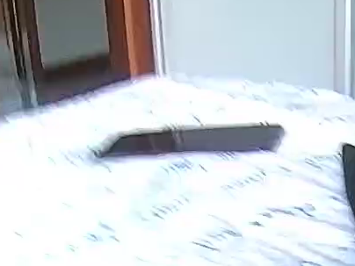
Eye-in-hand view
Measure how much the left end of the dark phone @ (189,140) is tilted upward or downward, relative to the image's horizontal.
Down by 3 degrees.
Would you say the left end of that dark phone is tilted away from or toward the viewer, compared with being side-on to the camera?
Away.
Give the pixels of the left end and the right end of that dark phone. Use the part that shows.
(96,148) and (283,137)
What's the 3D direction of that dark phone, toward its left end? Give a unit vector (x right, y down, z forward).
x=-0.96, y=0.05, z=0.27
